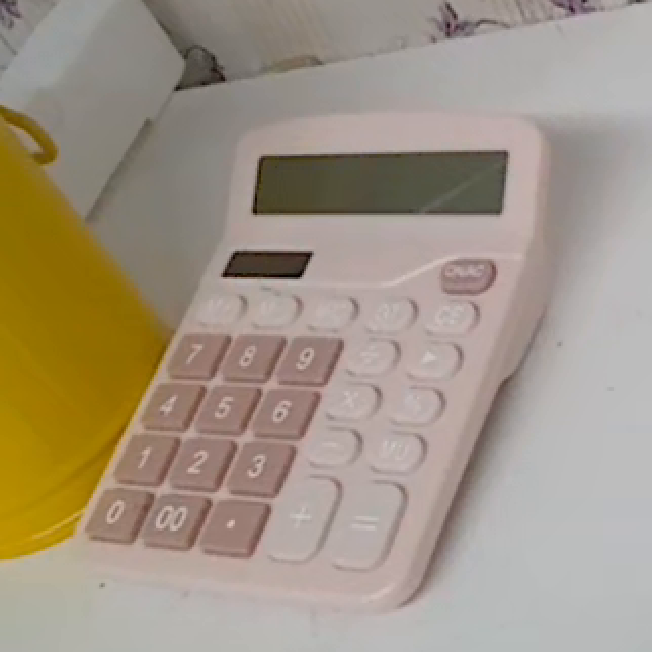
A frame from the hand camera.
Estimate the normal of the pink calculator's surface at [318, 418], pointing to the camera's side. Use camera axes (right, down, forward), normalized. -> [-0.50, -0.55, -0.66]
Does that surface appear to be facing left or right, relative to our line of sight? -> left
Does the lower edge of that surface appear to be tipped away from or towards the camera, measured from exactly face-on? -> towards the camera
